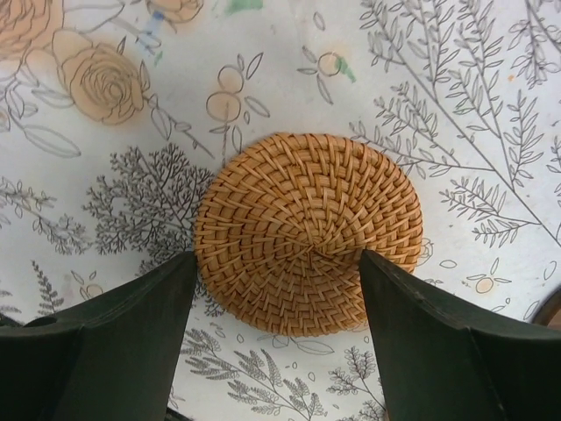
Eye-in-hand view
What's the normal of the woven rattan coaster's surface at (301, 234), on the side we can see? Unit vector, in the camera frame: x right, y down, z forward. (0.07, 0.30, -0.95)
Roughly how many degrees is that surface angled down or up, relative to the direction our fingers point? 32 degrees up
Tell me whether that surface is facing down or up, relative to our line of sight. Down
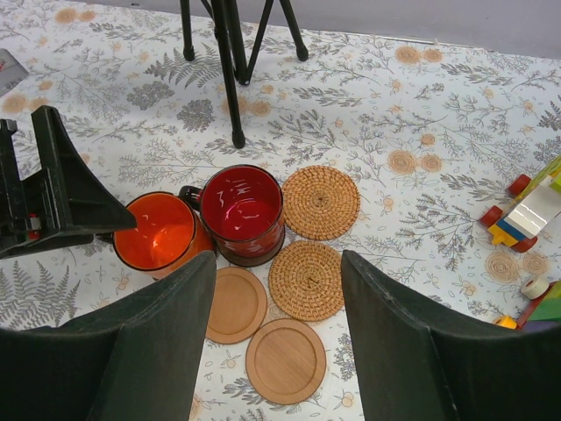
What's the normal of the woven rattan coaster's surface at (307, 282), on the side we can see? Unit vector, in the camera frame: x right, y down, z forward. (-0.05, -0.39, -0.92)
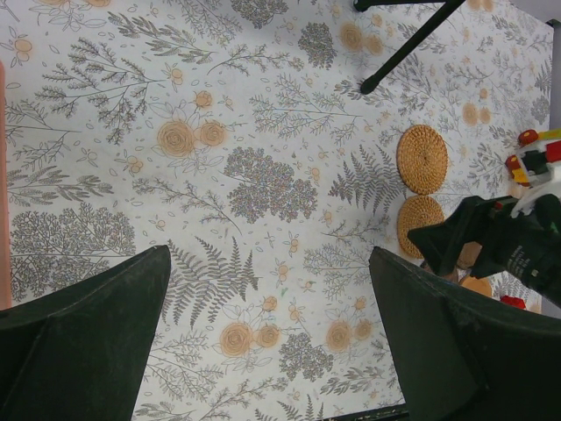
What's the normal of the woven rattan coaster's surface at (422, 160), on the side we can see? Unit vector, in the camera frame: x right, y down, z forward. (0.44, -0.03, -0.90)
